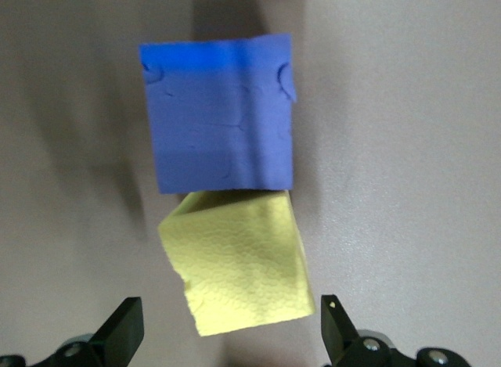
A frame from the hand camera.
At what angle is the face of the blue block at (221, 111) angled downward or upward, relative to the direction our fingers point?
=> 6 degrees downward
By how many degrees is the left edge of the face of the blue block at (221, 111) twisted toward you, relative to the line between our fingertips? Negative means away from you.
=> -5
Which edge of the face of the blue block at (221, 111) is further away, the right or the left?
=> The left edge
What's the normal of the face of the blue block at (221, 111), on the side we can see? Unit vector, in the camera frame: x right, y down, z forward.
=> x=-0.09, y=0.20, z=-0.98
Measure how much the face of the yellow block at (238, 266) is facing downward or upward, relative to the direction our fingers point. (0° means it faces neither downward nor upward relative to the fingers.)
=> 6 degrees downward
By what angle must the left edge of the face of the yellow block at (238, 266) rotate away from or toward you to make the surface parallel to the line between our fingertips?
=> Turn it 4 degrees toward me
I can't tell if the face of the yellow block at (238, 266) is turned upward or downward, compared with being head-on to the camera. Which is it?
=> Downward
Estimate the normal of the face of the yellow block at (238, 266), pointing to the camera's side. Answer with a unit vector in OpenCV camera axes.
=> x=-0.07, y=0.20, z=-0.98
